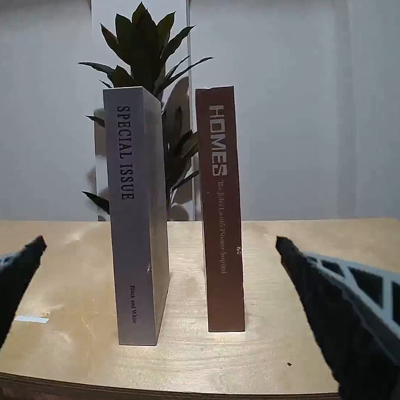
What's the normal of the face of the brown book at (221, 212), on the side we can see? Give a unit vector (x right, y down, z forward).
[0.00, 0.19, -0.98]
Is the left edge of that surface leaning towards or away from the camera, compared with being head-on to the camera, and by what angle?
towards the camera by 3 degrees
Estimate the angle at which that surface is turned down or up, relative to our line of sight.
down by 13 degrees
